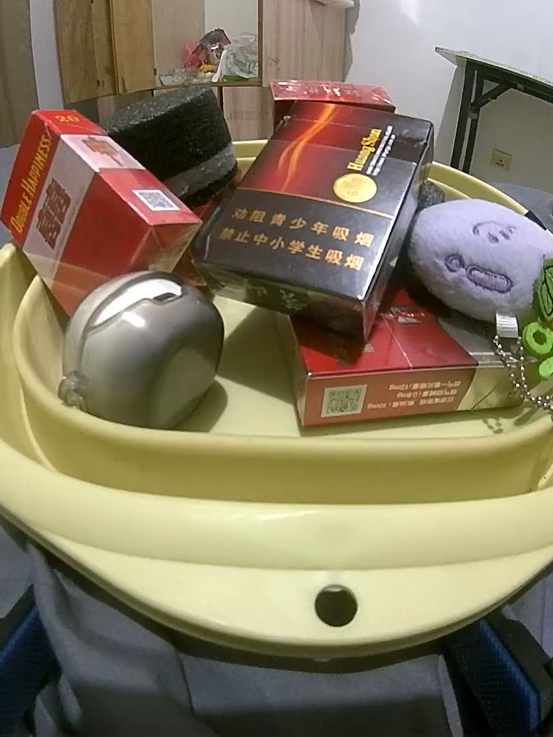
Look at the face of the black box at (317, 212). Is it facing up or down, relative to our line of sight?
Up.
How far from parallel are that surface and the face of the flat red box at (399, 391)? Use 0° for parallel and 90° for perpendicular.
62 deg.
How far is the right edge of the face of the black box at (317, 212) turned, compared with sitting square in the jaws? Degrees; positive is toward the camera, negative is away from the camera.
13
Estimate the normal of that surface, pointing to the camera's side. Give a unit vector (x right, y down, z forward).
x=-0.16, y=-0.38, z=-0.91
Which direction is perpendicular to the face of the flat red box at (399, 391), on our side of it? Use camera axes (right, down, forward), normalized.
x=0.18, y=0.57, z=-0.80
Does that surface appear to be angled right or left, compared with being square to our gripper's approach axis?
Right.
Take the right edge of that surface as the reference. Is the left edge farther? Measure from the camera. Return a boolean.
False
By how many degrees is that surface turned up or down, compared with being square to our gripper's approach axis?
31 deg down.
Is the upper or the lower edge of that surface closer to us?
The upper edge.
